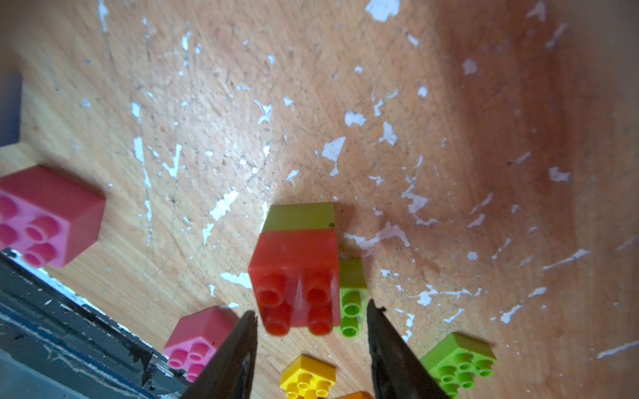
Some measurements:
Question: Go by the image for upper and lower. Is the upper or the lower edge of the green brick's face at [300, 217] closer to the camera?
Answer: lower

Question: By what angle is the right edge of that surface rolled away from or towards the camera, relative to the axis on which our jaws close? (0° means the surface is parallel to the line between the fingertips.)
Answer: 4 deg towards

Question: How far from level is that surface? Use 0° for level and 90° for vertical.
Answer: 89 deg

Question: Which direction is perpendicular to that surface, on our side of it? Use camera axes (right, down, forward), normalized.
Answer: [-0.06, -0.86, -0.51]

